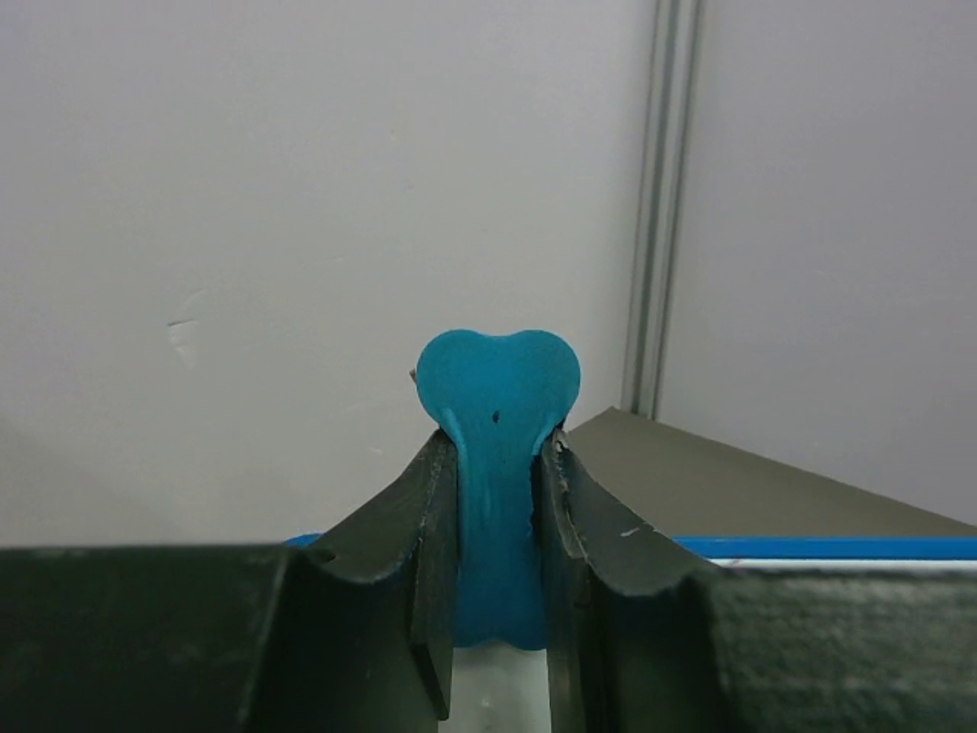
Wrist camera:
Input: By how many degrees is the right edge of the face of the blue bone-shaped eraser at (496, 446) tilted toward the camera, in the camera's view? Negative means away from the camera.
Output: 0
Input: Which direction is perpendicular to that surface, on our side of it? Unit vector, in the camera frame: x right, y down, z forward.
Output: (-0.02, -0.20, -0.98)
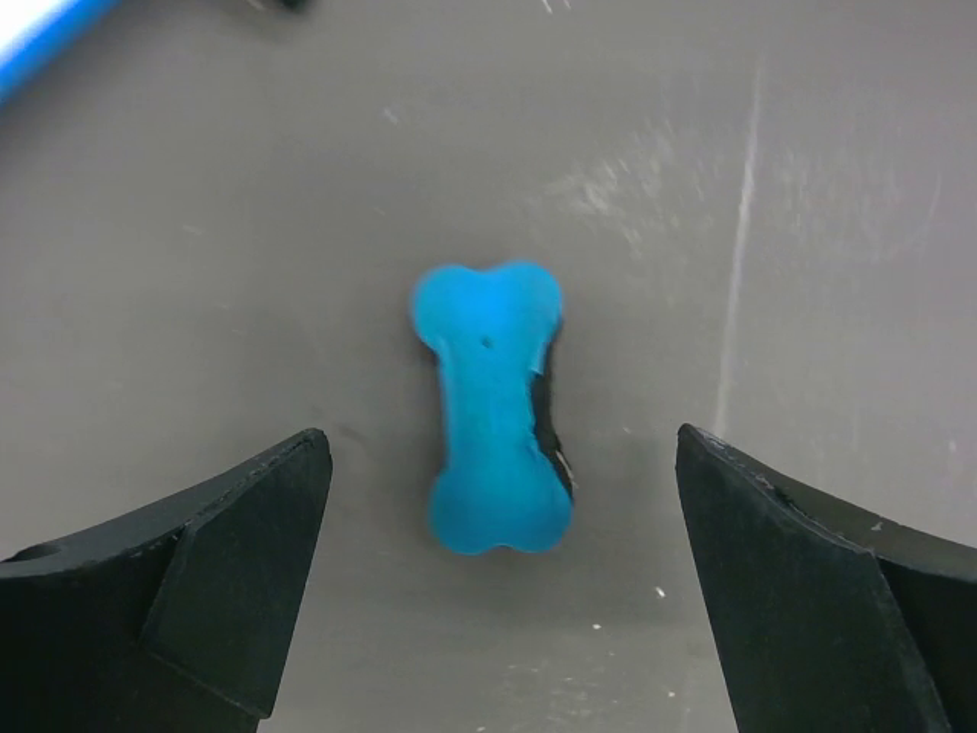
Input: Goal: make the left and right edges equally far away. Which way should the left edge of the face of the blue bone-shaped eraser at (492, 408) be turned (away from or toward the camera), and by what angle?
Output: Turn it 4° toward the camera.
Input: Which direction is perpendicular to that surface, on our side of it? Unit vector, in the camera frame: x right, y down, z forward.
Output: (-0.08, 0.01, -1.00)
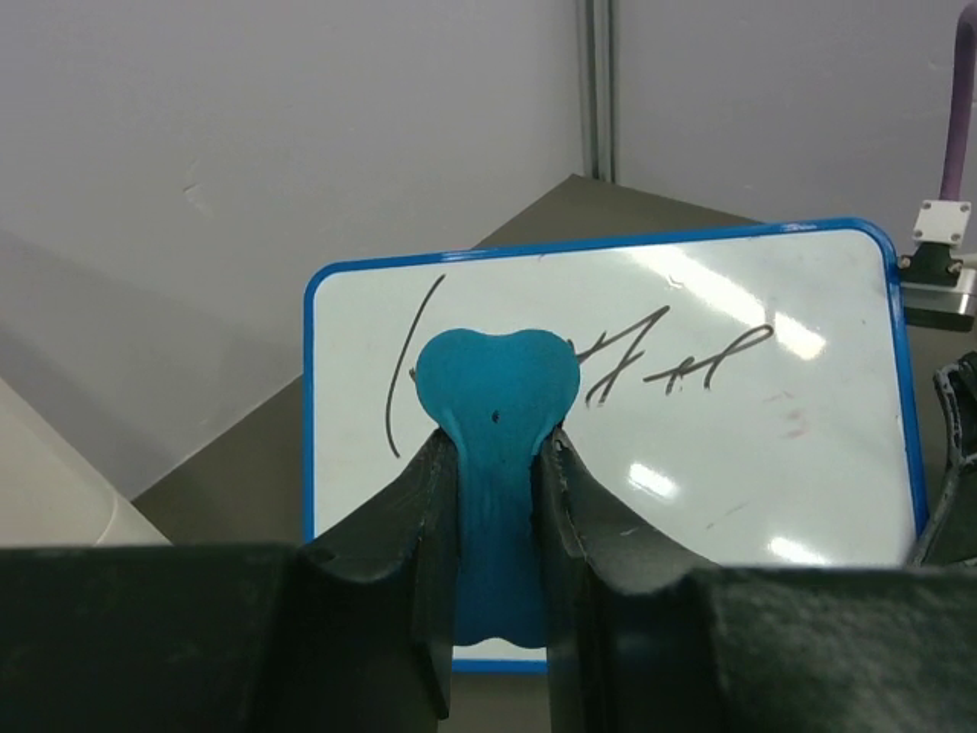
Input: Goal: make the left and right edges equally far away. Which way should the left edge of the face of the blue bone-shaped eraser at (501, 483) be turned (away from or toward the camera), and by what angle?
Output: Turn it 6° toward the camera.
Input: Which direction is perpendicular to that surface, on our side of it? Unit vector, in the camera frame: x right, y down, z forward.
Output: (-0.12, -0.10, -0.99)
